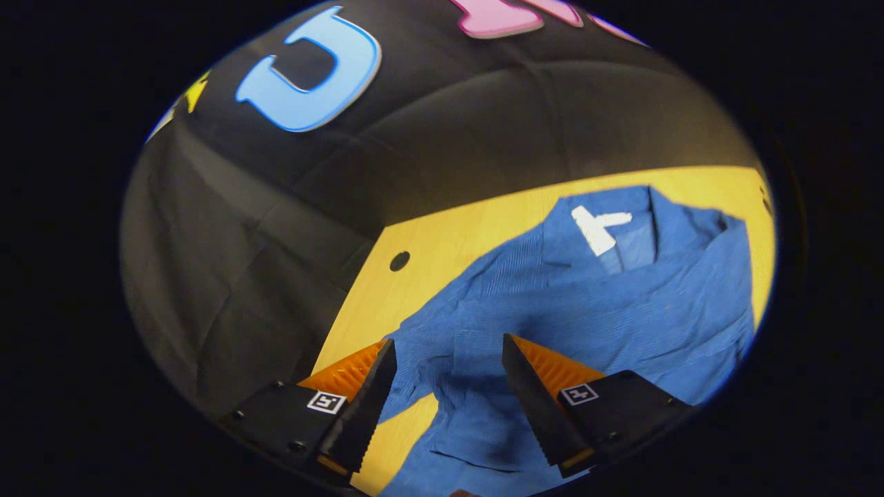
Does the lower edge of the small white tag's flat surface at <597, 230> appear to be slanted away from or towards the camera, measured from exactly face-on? towards
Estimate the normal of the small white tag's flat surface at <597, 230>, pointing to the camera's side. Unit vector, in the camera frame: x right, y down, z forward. [-0.53, -0.60, -0.60]
